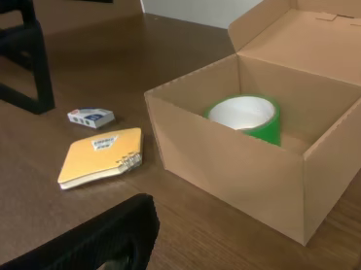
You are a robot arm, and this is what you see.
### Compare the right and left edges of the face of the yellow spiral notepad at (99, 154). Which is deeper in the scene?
The left edge

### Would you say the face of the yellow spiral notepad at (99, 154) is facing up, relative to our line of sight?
Yes

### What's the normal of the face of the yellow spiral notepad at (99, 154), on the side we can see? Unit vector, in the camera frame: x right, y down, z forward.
(-0.22, -0.81, -0.55)

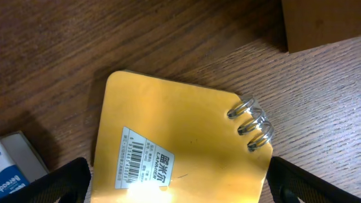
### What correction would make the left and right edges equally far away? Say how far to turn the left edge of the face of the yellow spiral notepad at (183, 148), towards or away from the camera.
Turn it towards the camera by 3°

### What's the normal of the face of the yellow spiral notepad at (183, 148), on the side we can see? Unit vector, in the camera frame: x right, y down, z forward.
(-0.06, 0.08, -1.00)

